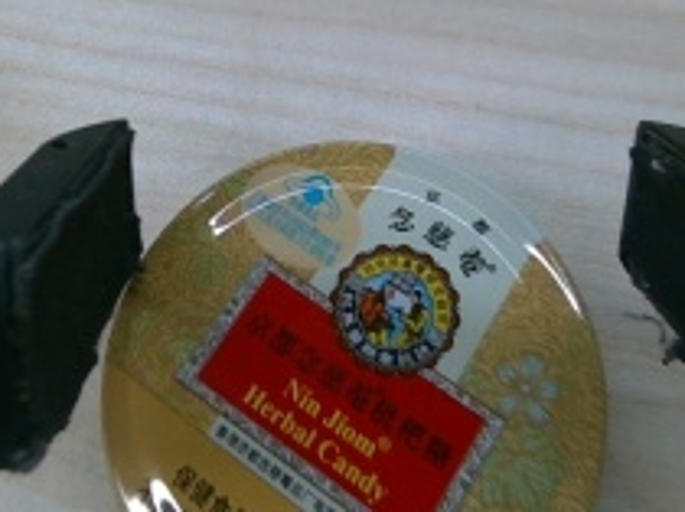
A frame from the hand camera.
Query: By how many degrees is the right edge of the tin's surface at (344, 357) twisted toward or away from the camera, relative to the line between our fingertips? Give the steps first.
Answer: Normal (right, down, forward): (-0.01, -0.17, -0.98)
Line between the fingertips: (1.00, 0.00, 0.04)
Result: 3° toward the camera.
